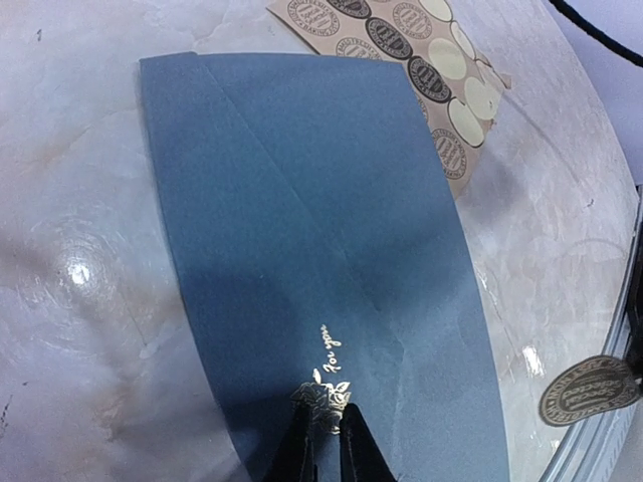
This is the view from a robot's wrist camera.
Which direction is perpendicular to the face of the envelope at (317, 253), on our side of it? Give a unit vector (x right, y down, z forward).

[0.45, -0.19, -0.87]

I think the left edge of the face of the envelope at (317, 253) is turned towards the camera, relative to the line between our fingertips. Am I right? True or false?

true

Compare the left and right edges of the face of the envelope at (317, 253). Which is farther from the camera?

right

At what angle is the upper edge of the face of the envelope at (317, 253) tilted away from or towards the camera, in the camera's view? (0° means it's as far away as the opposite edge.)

10° away

